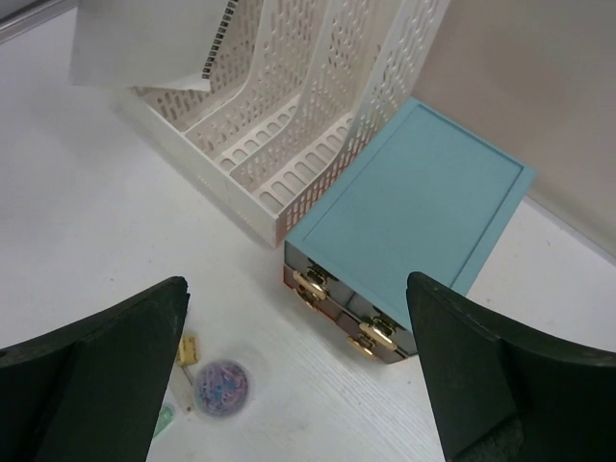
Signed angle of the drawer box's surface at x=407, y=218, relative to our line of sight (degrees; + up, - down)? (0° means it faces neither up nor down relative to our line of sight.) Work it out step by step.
Normal (right, down, forward): [0.06, -0.41, -0.91]
Result: 27
